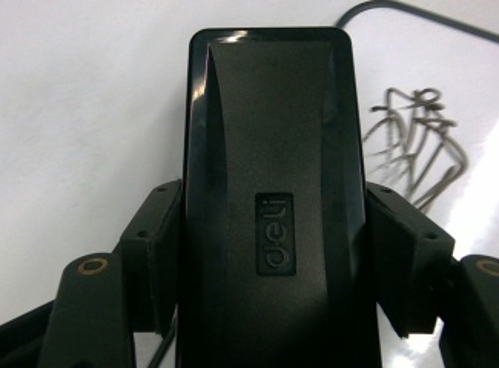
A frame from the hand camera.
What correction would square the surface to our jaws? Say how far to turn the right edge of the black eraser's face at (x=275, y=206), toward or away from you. 0 degrees
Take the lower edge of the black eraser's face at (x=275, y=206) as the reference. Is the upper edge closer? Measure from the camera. no
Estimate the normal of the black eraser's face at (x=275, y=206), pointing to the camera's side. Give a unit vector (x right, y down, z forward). x=0.02, y=-0.27, z=-0.96
